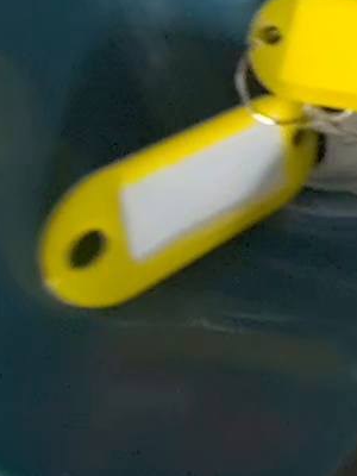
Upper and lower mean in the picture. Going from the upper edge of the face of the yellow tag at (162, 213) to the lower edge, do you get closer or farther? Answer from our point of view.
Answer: farther
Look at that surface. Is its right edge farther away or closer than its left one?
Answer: farther away
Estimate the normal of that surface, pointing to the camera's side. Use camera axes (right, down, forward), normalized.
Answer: x=0.35, y=0.33, z=-0.88
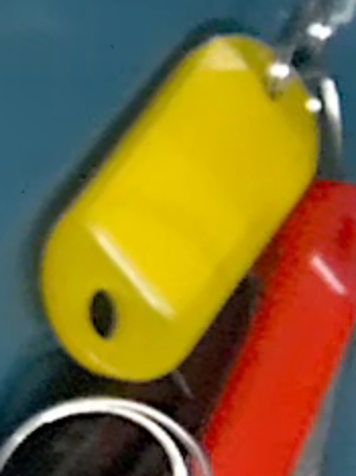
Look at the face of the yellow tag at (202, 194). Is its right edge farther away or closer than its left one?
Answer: farther away
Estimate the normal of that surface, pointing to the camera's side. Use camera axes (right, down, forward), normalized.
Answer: x=0.80, y=-0.03, z=-0.60
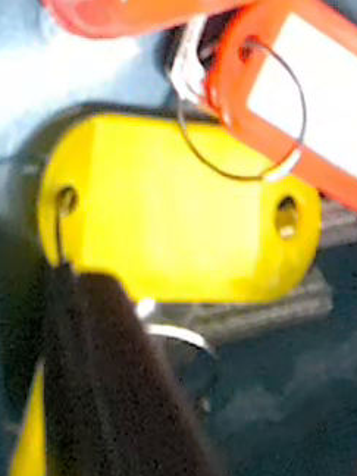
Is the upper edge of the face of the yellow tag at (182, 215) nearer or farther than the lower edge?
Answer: nearer
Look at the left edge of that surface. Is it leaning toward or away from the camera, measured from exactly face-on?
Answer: toward
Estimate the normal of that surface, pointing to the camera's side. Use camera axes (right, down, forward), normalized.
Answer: x=0.53, y=0.37, z=-0.76
